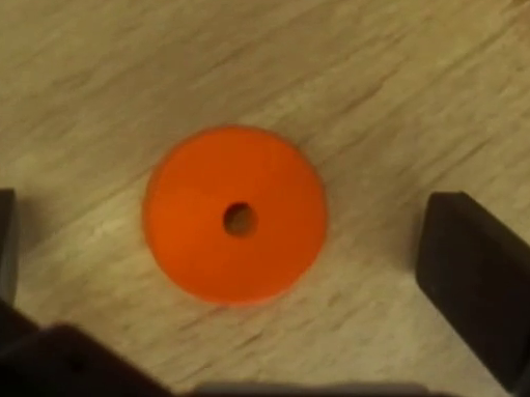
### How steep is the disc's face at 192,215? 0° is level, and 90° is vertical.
3°

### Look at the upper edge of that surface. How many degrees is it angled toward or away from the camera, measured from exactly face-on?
12° toward the camera

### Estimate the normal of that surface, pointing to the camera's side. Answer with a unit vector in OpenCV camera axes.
(0.21, 0.18, -0.96)

